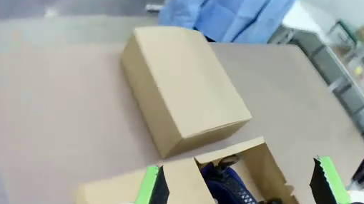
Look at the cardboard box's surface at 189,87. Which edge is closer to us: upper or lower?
the lower edge
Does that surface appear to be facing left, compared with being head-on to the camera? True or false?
false
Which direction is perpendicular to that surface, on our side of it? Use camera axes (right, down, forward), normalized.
[0.43, -0.53, -0.73]
